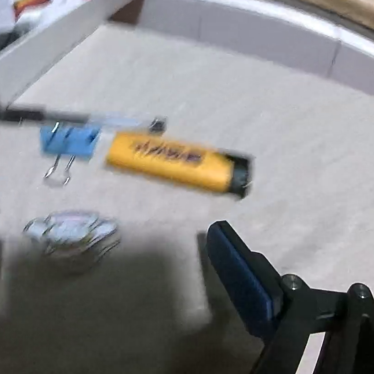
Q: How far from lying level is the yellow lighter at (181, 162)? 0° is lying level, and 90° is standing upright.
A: 0 deg
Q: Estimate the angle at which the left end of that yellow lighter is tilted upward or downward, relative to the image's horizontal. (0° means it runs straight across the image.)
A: up by 14 deg
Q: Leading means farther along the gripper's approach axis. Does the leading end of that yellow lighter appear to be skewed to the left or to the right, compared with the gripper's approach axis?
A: left
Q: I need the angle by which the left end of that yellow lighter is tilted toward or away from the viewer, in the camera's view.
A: away by 5 deg
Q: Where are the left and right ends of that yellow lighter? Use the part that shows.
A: (109, 145) and (251, 179)
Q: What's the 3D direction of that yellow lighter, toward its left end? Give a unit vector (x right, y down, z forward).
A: [-0.97, -0.25, 0.05]
